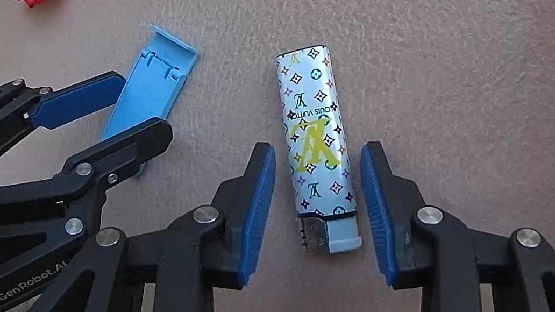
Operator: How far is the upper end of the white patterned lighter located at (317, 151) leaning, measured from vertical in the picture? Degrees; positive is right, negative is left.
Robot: -9
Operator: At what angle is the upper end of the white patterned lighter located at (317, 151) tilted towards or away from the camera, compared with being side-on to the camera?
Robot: 4 deg away
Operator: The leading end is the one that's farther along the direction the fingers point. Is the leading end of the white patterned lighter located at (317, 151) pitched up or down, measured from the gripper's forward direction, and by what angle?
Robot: 57 deg up
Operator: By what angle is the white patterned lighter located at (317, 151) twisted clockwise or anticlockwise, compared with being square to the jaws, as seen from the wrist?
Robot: 11 deg anticlockwise
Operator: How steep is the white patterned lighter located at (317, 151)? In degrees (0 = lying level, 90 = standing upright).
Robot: 1 deg
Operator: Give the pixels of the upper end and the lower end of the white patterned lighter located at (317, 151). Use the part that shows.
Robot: (301, 47) and (333, 253)
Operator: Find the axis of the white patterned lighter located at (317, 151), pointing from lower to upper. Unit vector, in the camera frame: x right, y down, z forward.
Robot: x=-0.13, y=-0.99, z=0.07
